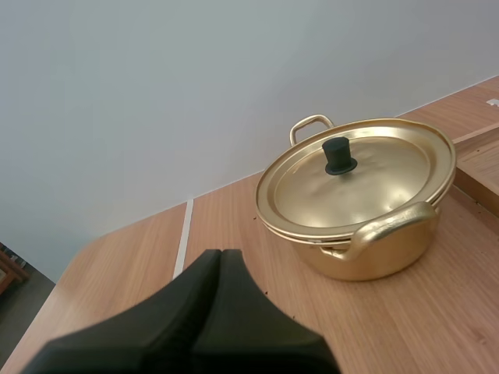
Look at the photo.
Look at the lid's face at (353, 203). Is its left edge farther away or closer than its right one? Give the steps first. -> Normal (right, down, forward): x=-0.41, y=-0.78, z=-0.47
Result: farther away
